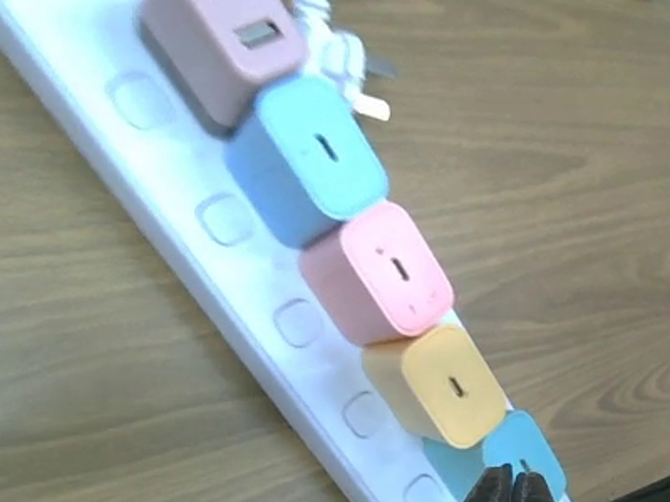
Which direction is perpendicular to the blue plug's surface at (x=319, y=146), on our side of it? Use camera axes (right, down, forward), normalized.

(0.35, -0.22, -0.91)

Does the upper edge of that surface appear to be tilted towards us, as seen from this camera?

No

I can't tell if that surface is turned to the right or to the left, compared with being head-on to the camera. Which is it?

Right

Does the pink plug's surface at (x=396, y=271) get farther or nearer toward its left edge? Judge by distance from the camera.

Nearer

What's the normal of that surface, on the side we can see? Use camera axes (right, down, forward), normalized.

(0.37, -0.21, -0.91)

